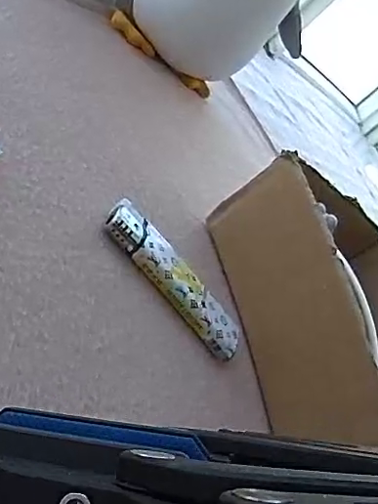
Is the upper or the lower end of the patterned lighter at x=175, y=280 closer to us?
the upper end
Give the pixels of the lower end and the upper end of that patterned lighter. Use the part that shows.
x=235, y=353 and x=111, y=209
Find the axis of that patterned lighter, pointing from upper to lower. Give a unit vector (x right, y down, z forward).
x=0.65, y=0.71, z=0.27
